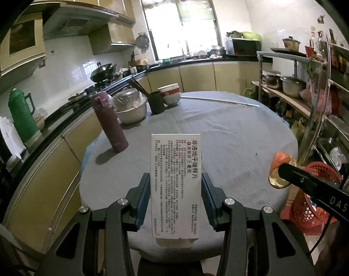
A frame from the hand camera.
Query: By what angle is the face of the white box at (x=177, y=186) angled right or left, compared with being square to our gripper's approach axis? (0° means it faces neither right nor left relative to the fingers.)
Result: Left by 3°.
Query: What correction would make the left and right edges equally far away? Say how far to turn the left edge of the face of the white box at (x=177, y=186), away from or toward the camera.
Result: Turn it toward the camera by 1°.
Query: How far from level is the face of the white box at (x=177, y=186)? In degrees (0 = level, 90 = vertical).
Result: 42°.
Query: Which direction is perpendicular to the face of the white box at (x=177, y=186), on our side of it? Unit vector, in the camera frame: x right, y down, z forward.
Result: (-0.03, -0.23, -0.97)
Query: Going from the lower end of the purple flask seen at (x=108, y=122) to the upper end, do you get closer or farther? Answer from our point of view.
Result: Closer.
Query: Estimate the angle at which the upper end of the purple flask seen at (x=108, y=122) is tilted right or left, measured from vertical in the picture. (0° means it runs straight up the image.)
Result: Left by 25°.
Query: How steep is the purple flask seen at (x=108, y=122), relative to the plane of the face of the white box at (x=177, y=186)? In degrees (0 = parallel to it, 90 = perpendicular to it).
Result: 49°.
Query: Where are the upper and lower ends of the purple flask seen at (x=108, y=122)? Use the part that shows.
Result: (x=96, y=93) and (x=123, y=150)
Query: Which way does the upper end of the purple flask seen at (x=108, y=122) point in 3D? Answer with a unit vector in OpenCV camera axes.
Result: (-0.19, -0.79, -0.58)
